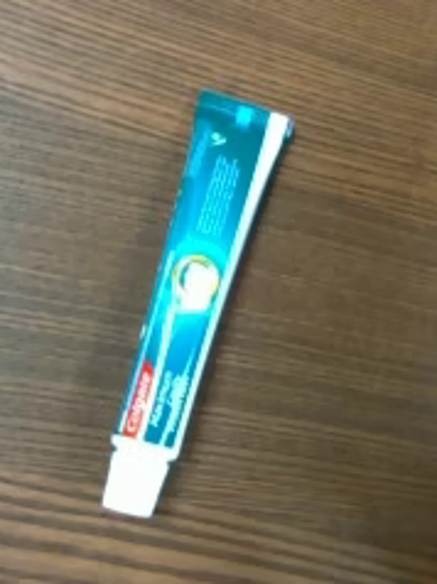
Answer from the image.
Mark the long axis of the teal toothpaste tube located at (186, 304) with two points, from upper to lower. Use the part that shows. (248, 103) and (122, 513)
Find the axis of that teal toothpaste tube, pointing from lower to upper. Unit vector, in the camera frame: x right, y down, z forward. [0.27, -0.94, 0.22]
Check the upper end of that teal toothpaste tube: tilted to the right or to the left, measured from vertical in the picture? right
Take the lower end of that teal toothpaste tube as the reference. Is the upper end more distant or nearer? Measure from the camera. more distant
